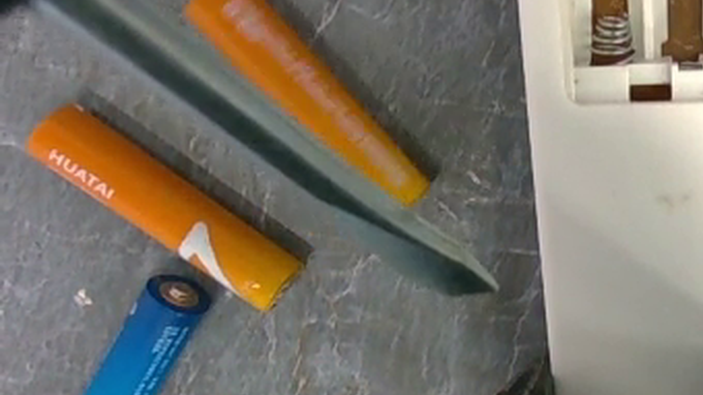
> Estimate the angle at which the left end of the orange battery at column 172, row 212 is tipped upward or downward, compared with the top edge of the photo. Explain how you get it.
Ends: left column 44, row 121; right column 282, row 291
Result: 35° up.
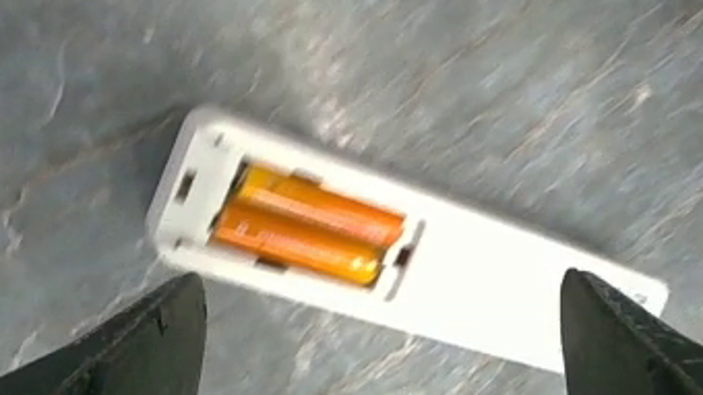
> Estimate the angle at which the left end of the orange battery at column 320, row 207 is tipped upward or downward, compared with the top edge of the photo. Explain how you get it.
Ends: left column 238, row 179; right column 400, row 235
Result: 19° up.
